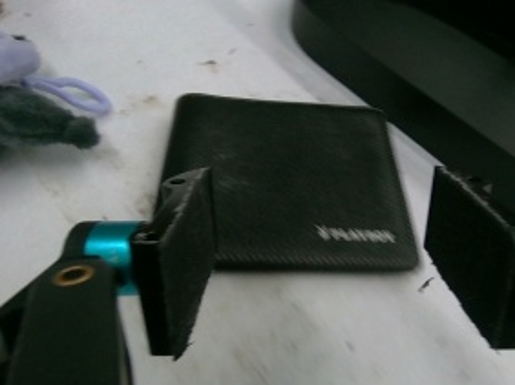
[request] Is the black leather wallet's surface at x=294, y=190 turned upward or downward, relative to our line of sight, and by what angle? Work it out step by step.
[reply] Normal (right, down, forward): [0.05, -0.61, -0.79]
Result: up by 38°
